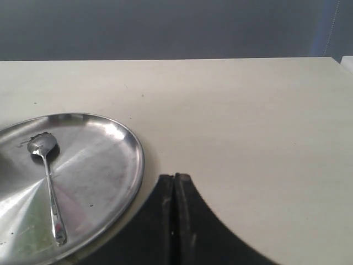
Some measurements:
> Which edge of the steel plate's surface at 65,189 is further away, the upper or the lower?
The upper edge
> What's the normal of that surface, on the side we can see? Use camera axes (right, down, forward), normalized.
(-0.02, -0.77, -0.64)
